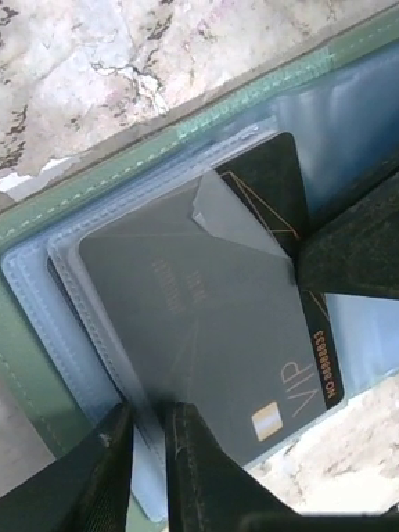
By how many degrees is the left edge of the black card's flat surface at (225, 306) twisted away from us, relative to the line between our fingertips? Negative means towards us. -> -25
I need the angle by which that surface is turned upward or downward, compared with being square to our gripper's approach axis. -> 26 deg up.
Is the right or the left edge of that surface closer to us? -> Left.
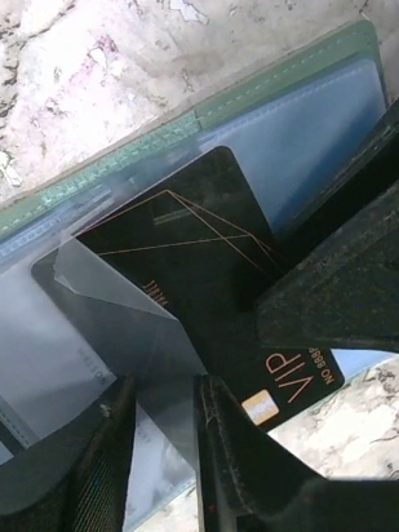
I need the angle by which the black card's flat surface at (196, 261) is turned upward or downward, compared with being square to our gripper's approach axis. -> 30 deg up.
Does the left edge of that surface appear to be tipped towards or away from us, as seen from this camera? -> Towards.
